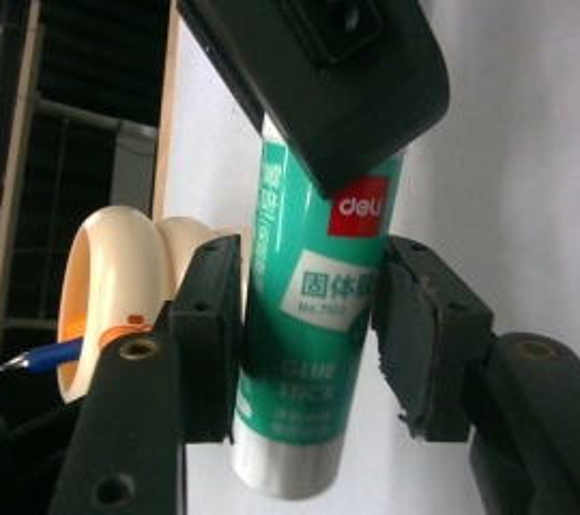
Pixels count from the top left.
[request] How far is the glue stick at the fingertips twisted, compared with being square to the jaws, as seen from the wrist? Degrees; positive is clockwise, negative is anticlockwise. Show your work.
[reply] Ends: lower [276, 495]; upper [333, 128]
Axis, upper to lower (right, down, forward): [-0.13, 0.94, 0.33]
Fingers: [-0.05, -0.30, 0.95]
Result: 6
